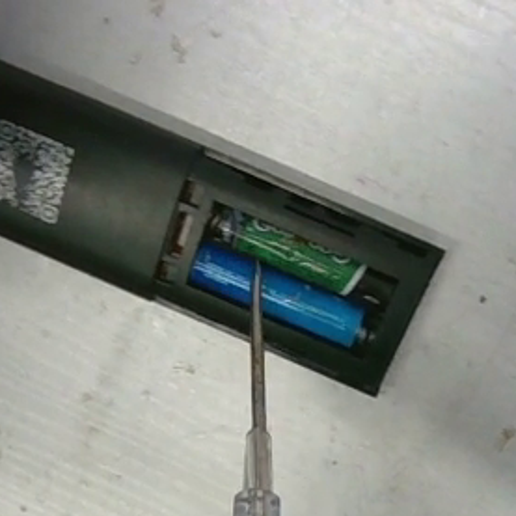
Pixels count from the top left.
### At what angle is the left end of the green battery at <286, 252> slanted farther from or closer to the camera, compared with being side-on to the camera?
4 degrees farther from the camera

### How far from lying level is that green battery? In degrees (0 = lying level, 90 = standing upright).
1 degree

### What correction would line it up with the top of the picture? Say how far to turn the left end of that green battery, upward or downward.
turn it 24 degrees downward

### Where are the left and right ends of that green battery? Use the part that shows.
<212, 218> and <359, 284>

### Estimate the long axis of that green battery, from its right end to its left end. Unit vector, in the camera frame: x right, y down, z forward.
x=-0.91, y=-0.40, z=0.11

